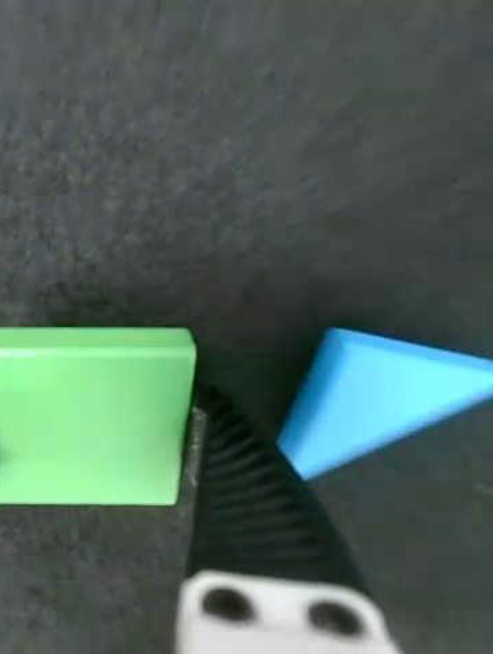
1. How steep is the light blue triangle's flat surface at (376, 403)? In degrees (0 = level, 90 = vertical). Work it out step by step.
Normal (right, down, forward): (0.25, 0.45, -0.86)
Up: (0.26, 0.44, -0.86)
Result: 1 deg
